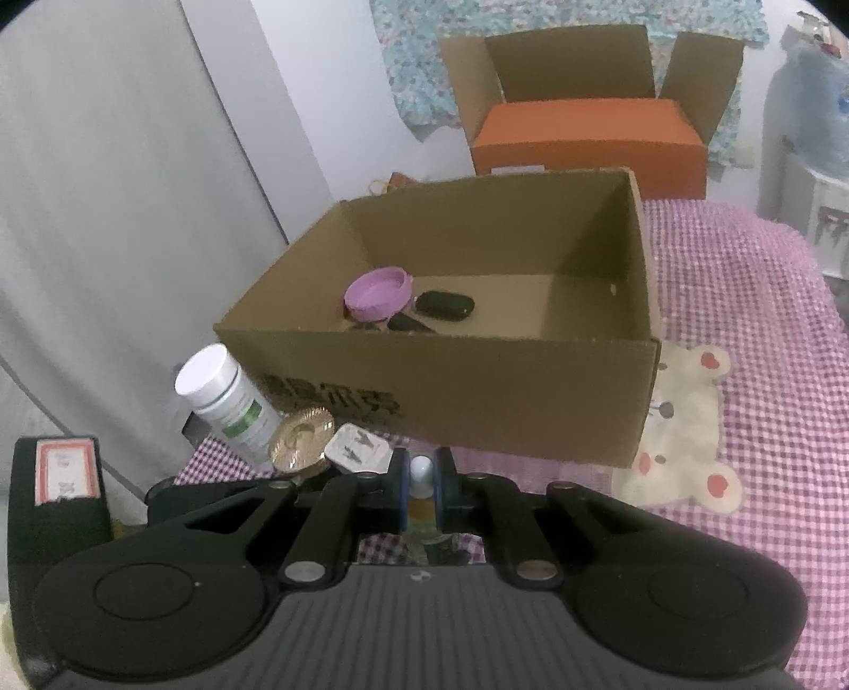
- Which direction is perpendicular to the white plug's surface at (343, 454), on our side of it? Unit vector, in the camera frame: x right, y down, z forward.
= x=-0.32, y=-0.70, z=-0.64
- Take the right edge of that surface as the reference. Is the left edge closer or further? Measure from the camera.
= further
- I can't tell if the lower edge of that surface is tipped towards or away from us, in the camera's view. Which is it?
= towards us
